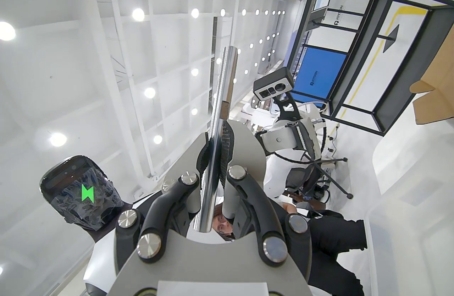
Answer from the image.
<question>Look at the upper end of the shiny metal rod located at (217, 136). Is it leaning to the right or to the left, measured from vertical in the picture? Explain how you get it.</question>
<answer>Ends: upper (231, 45); lower (202, 232)
Result: to the right</answer>
